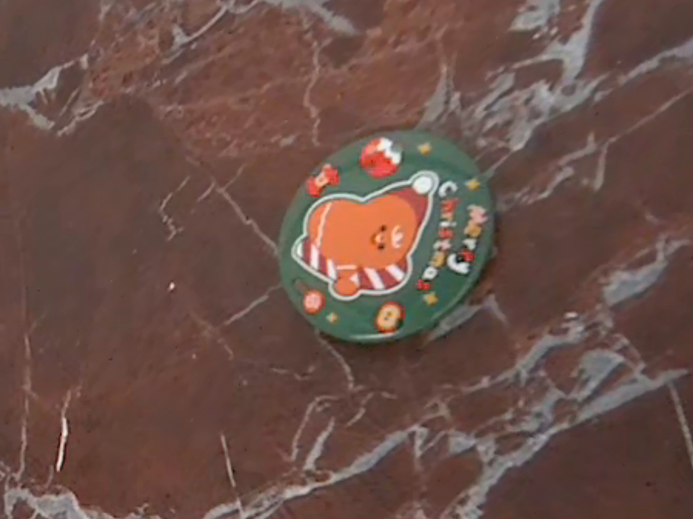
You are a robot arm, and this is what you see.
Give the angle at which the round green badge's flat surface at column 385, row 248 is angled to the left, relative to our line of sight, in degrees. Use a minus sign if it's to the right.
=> 16
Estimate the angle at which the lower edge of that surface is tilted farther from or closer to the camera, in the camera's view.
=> 23° closer to the camera
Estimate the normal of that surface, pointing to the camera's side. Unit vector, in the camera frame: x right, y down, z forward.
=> (-0.29, -0.38, -0.88)
